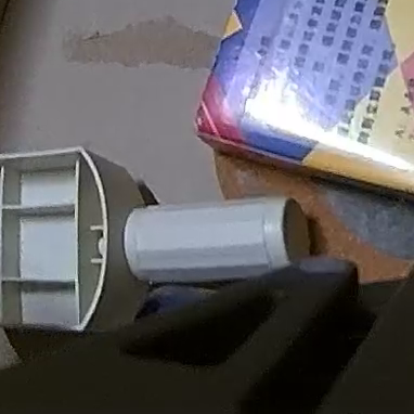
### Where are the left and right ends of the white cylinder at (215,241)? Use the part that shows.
(124,247) and (306,234)

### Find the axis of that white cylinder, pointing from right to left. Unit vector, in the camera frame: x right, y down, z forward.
x=-0.89, y=0.09, z=0.45

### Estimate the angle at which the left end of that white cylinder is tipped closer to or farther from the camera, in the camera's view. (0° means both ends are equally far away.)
27 deg farther

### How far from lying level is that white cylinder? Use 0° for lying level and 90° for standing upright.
6 deg

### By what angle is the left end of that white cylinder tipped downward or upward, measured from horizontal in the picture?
4 deg down

